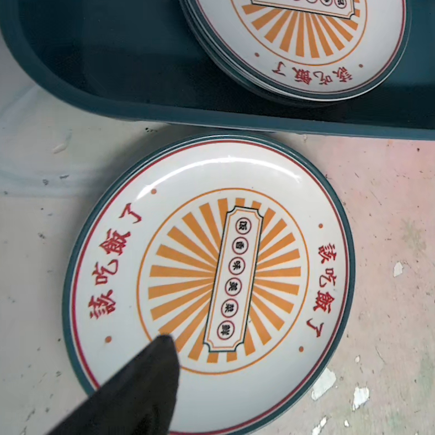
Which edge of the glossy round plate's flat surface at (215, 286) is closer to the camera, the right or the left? The left edge
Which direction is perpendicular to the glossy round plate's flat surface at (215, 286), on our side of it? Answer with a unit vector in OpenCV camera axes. [0.17, -0.01, -0.99]
